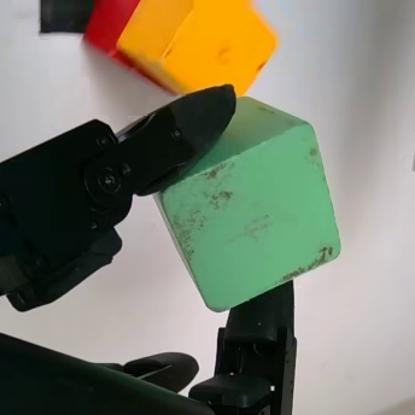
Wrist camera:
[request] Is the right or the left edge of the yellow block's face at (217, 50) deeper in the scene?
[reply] right
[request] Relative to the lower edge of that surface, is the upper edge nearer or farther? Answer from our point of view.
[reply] nearer
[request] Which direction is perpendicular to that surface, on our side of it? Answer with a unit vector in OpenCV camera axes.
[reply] (0.46, 0.42, -0.78)
